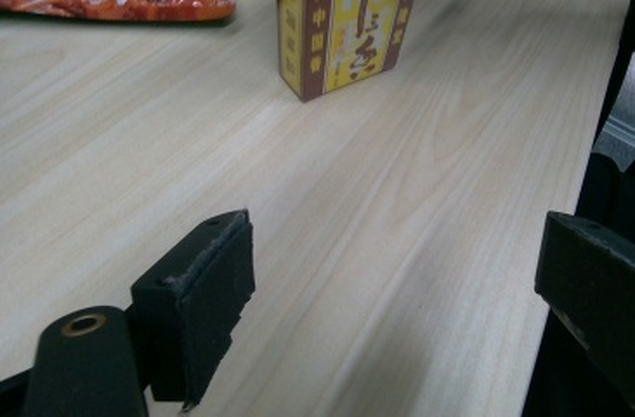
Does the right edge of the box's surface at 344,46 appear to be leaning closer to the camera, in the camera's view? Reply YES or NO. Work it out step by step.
Normal (right, down, forward): x=0.54, y=0.70, z=-0.47
Result: NO
